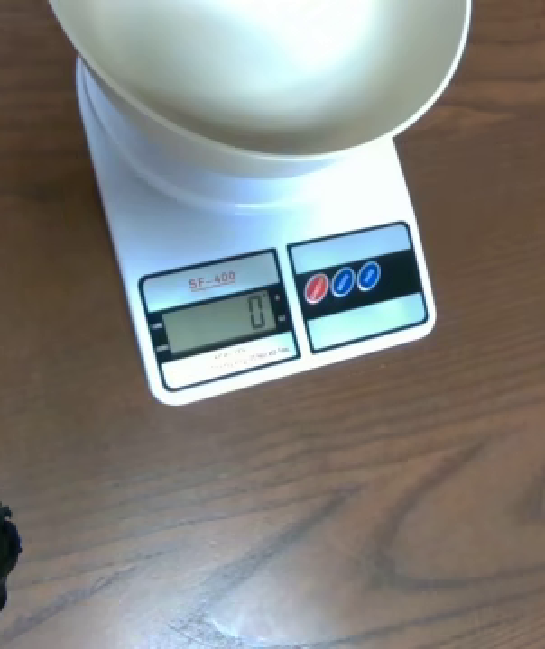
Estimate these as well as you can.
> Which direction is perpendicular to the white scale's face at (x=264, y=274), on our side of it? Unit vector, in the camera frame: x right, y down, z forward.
(0.24, -0.04, -0.97)
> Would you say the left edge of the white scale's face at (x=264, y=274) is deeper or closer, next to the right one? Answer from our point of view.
Closer.
